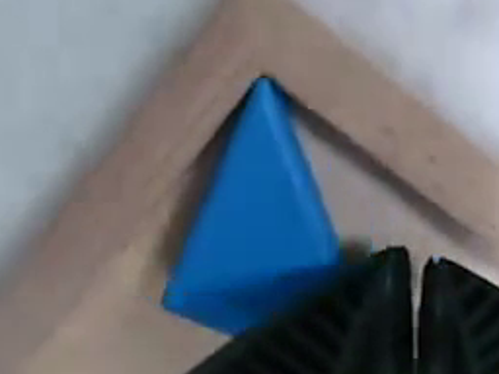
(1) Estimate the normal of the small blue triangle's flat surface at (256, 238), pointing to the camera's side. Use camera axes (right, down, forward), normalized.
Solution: (-0.15, 0.24, -0.96)
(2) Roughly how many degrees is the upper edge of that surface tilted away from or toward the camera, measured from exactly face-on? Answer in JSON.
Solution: {"direction": "toward", "degrees": 18}
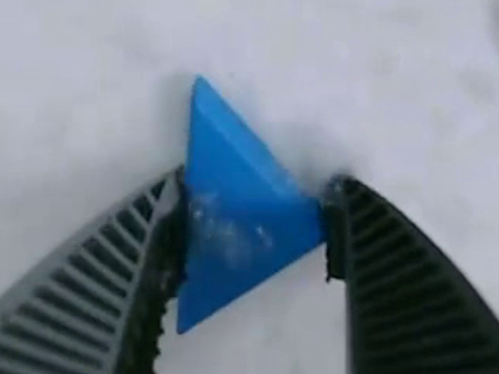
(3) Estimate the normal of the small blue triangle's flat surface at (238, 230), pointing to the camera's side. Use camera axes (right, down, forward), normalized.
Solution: (-0.07, 0.42, -0.90)
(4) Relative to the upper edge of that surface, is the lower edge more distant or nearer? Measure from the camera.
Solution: More distant.
